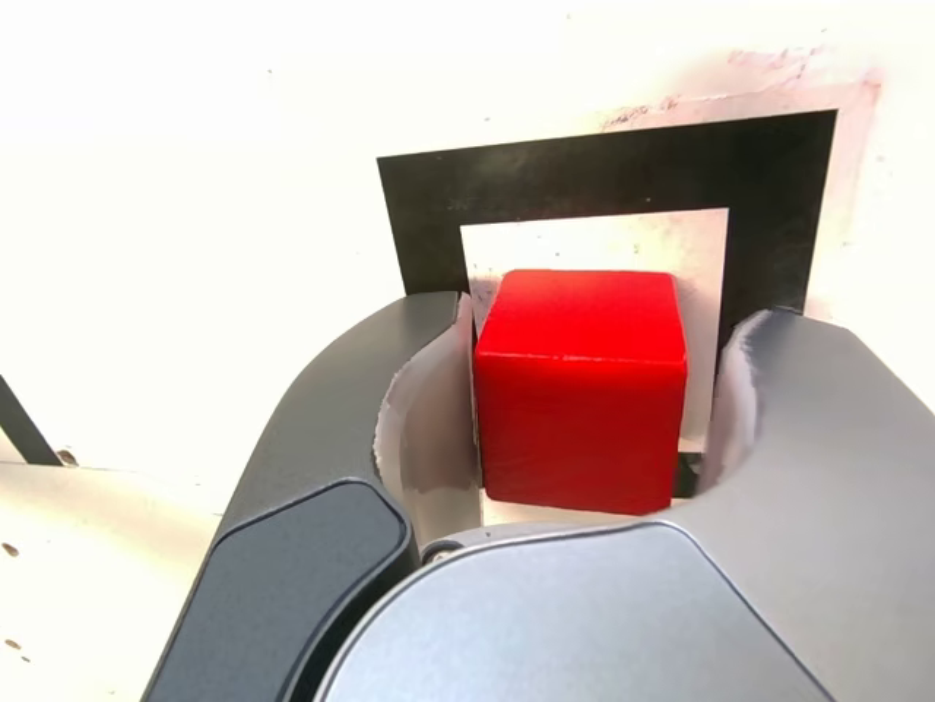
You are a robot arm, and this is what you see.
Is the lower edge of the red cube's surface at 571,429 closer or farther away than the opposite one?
Farther away.
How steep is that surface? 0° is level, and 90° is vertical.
3°.
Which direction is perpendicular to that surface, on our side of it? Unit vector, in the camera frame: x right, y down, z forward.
[-0.23, 0.47, -0.85]
